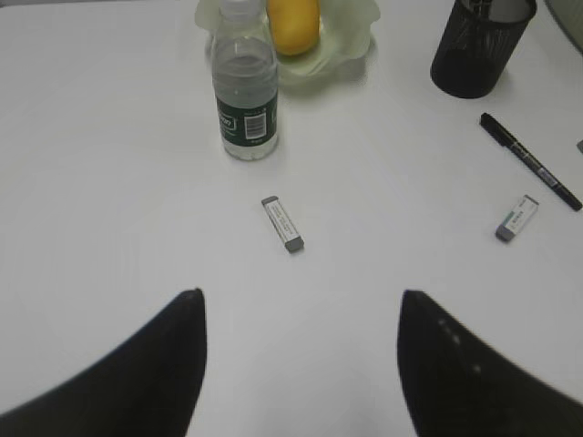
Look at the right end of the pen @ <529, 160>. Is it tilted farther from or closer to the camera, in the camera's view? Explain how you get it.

Ends: right <580, 208>; left <481, 116>
Axis, left to right (right, down, forward): (0.51, 0.75, -0.41)
Result: closer to the camera

